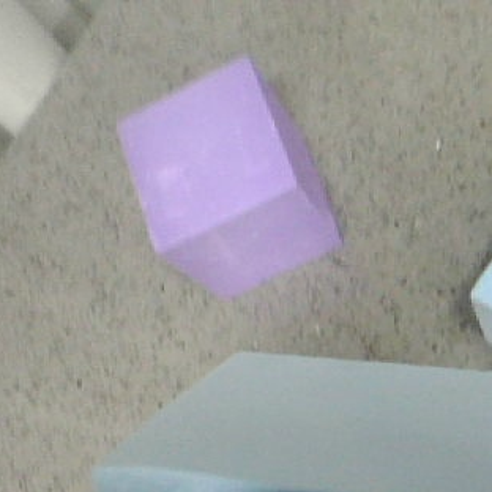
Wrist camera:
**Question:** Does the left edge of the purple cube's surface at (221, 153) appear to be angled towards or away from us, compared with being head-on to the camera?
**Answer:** away from us

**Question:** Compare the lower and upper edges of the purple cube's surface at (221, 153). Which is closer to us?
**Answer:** the lower edge

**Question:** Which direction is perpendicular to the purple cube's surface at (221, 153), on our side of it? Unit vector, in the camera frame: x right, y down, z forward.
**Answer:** [-0.37, -0.34, -0.86]

